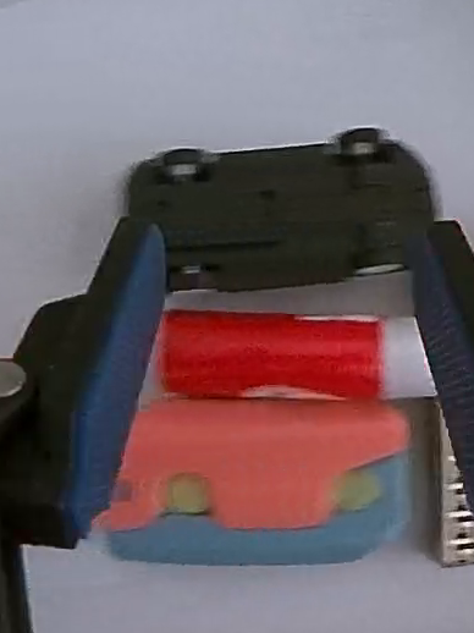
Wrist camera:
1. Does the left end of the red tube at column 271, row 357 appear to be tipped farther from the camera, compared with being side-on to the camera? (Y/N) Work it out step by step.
Ends: left column 160, row 353; right column 382, row 357
Axis, right to left (right, down, forward): x=-0.98, y=-0.02, z=0.20
Result: Y
